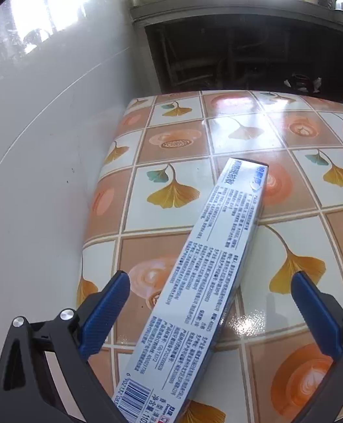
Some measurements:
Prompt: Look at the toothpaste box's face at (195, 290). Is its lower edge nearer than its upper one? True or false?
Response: true

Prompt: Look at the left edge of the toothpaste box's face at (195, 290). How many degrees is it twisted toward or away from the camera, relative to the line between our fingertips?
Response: 3° away from the camera

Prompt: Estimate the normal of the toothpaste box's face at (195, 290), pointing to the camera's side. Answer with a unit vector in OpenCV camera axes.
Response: [-0.19, -0.61, -0.77]

